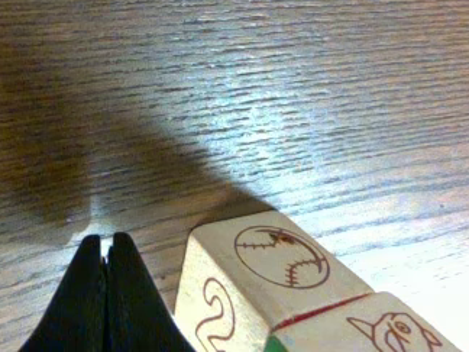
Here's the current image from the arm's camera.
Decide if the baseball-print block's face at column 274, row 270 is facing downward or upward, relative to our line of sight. up
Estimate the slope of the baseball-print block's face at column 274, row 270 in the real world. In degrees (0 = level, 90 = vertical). 89°
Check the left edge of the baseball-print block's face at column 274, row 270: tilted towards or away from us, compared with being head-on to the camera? towards
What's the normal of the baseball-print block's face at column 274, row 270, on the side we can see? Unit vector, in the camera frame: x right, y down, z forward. (0.15, -0.86, -0.49)
